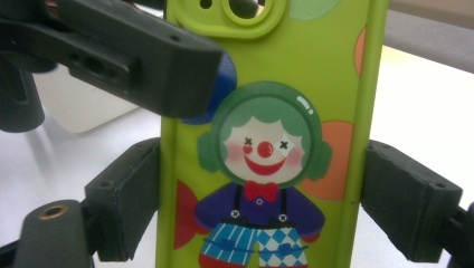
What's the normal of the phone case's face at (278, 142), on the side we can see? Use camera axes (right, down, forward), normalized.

(-0.02, 0.14, -0.99)

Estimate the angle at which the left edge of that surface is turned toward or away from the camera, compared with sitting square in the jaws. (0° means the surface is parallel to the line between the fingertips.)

Away from the camera by 2 deg

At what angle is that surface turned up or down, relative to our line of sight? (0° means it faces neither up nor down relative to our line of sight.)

Down by 10 deg

